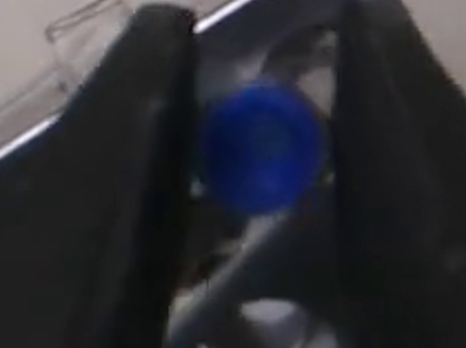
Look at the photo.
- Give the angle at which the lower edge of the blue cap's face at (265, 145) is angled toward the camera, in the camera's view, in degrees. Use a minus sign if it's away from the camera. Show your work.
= Normal (right, down, forward): [-0.05, 0.11, -0.99]
Result: -5
